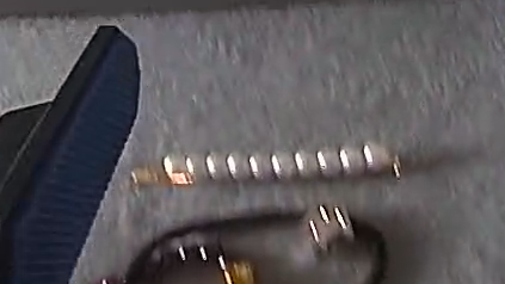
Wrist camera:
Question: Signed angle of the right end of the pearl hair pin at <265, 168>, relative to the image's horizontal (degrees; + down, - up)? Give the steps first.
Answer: Ends: right <399, 158>; left <130, 171>
Result: -3

